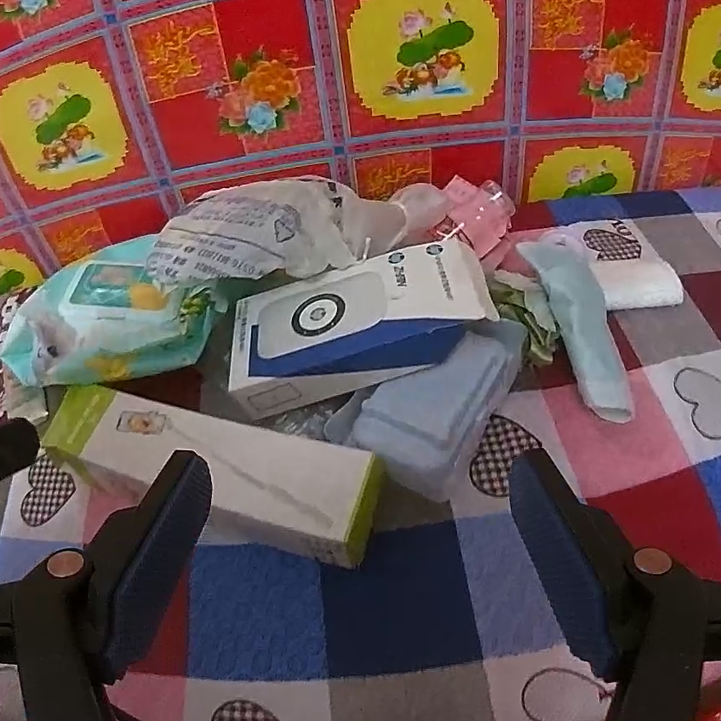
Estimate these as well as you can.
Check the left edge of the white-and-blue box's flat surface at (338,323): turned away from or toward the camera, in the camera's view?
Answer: away from the camera
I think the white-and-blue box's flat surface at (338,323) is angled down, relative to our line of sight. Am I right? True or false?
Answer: false
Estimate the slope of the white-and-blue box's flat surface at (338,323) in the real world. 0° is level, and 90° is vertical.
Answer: 12°
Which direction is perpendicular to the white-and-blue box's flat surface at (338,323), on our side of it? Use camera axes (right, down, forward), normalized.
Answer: (-0.31, -0.60, -0.74)
